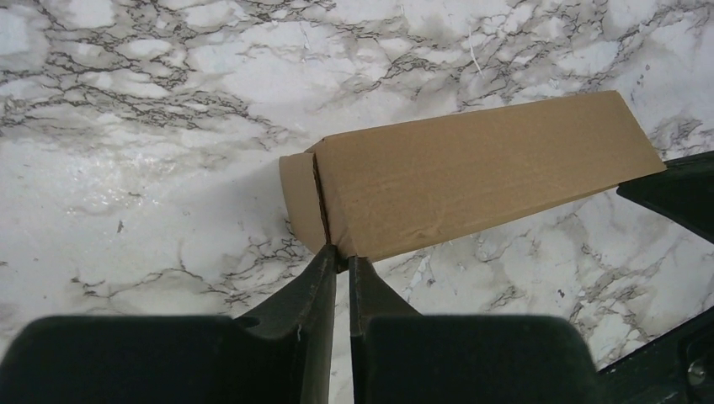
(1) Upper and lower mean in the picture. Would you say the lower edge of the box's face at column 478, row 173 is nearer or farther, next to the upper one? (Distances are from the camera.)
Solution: nearer
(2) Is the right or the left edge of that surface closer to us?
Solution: the left edge
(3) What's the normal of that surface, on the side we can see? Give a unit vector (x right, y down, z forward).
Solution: (0.23, -0.34, -0.91)
